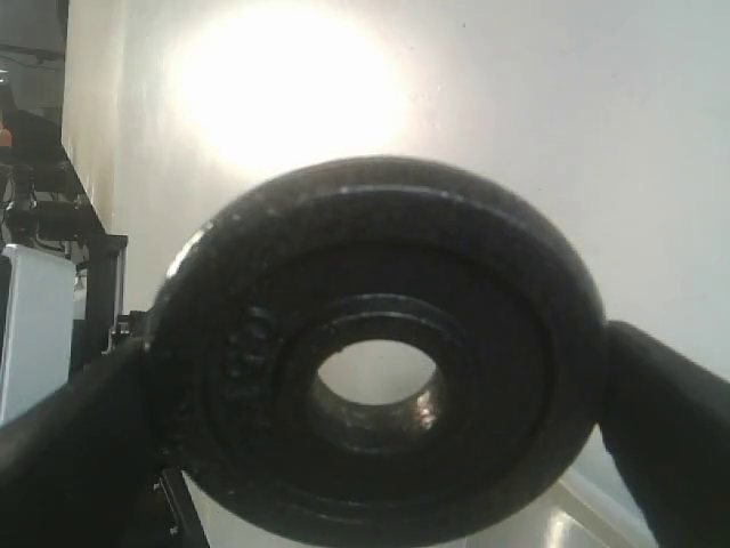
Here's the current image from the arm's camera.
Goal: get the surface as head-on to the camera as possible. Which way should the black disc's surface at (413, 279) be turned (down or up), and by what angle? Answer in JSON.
{"turn": "up", "degrees": 21}
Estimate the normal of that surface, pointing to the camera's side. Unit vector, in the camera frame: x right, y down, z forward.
[0.03, 0.35, -0.94]
